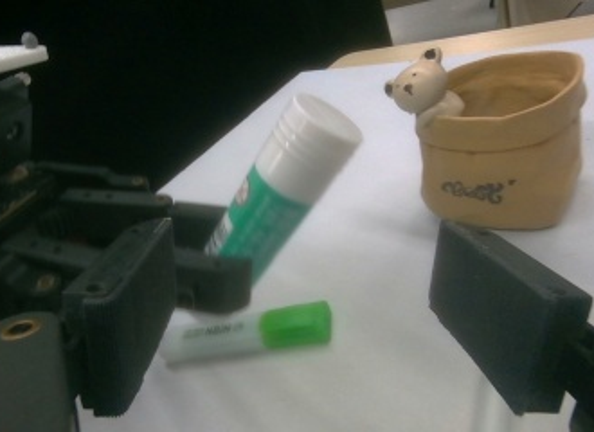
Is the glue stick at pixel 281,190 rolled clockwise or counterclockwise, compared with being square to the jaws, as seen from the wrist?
clockwise
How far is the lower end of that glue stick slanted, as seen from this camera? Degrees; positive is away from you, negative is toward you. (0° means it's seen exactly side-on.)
29
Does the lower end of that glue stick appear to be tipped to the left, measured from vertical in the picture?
yes
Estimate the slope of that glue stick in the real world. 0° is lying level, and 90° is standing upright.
35 deg
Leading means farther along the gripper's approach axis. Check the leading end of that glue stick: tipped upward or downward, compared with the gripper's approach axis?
downward
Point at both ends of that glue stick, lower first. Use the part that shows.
227,267 and 336,109
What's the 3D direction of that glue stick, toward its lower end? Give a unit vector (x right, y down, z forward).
(-0.53, 0.70, 0.48)
